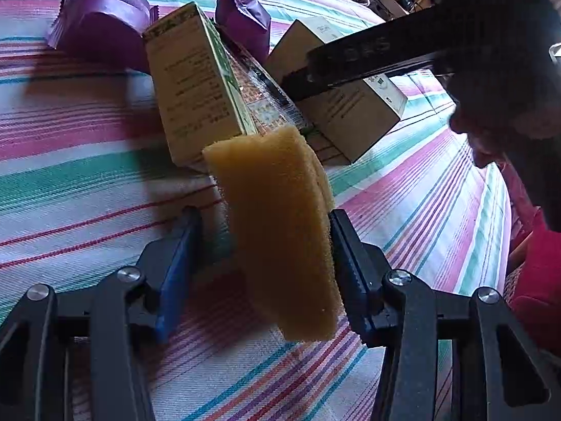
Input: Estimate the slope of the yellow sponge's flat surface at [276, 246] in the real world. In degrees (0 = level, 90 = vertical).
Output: 62°
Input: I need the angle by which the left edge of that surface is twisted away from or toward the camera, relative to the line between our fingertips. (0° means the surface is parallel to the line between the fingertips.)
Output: Away by 14°
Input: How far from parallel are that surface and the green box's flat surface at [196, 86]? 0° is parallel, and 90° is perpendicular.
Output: 14°
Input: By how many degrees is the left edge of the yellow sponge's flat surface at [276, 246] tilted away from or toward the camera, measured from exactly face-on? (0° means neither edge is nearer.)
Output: Away by 11°
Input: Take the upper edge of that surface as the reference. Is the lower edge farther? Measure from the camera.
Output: Yes
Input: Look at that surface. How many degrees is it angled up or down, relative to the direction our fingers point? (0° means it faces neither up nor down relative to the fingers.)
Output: Up by 14°
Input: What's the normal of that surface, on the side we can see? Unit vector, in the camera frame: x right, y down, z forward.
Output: x=-0.17, y=0.26, z=-0.95
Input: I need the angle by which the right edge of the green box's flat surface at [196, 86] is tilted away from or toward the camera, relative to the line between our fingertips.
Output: Toward by 13°
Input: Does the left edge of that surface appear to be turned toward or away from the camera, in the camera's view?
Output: Away
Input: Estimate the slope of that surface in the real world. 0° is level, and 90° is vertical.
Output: 52°
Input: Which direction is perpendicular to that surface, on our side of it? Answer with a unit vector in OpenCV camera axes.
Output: x=-0.14, y=0.01, z=-0.99
